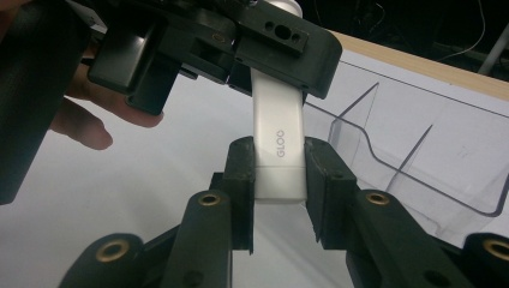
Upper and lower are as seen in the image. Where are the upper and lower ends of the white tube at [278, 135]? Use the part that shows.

[275, 67] and [281, 203]

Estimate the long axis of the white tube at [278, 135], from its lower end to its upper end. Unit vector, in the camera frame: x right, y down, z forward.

[-0.03, -0.97, 0.23]

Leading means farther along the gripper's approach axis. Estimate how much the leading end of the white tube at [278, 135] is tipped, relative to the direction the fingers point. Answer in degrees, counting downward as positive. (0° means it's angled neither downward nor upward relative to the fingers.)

-59

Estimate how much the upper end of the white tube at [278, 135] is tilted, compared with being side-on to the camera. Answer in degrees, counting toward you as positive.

-16

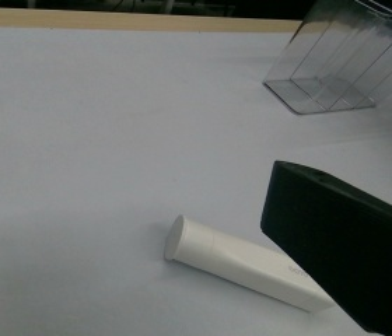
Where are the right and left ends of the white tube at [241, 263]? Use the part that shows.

[334, 303] and [169, 232]

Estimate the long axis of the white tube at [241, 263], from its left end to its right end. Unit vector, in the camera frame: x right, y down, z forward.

[0.87, 0.40, 0.29]

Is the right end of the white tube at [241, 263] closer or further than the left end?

further

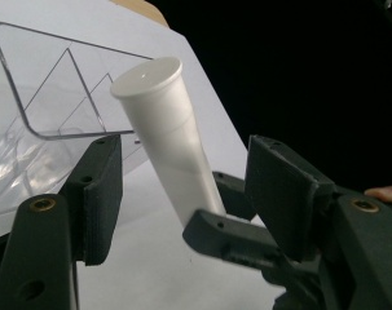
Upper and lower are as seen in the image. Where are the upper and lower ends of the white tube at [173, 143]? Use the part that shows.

[138, 65] and [207, 220]

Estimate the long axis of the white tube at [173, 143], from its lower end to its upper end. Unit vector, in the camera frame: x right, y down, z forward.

[-0.27, -0.71, -0.66]

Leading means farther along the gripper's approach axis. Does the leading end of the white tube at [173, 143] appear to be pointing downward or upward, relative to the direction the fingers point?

down

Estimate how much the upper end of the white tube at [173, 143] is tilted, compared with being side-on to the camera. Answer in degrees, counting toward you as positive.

41

